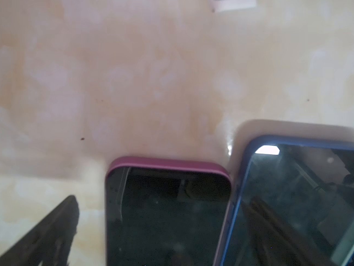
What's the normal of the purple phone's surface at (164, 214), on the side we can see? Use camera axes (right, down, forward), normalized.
[0.07, 0.46, -0.88]
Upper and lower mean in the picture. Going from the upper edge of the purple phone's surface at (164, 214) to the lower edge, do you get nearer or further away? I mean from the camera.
further away
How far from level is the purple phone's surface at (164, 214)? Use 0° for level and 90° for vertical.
2 deg
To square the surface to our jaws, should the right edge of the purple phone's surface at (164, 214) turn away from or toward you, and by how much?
turn it 1 deg away from me
